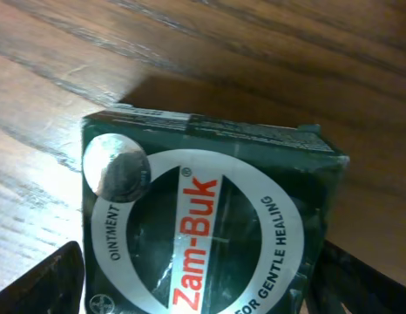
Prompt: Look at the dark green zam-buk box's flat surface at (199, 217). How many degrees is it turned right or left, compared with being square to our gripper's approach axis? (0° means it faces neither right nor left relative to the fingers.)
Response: left by 6 degrees

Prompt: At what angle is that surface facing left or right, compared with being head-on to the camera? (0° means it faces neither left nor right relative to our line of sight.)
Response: left by 3 degrees

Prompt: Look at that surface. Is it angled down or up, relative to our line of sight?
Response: down

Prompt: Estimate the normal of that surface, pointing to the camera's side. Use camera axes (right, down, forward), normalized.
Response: x=-0.03, y=0.30, z=-0.95

